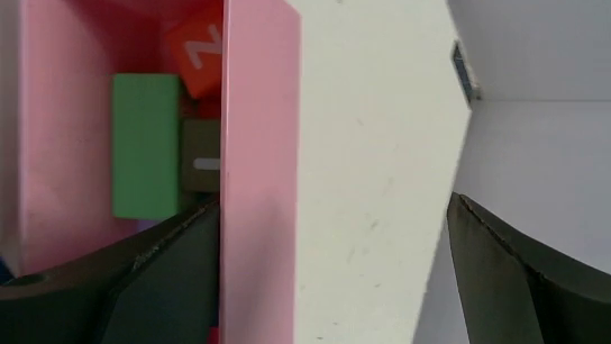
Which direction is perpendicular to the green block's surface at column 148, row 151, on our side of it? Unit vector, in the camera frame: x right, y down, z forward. [-0.20, 0.01, -0.98]
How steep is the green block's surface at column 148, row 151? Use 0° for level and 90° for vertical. 64 deg
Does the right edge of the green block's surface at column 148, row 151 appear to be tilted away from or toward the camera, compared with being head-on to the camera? toward the camera
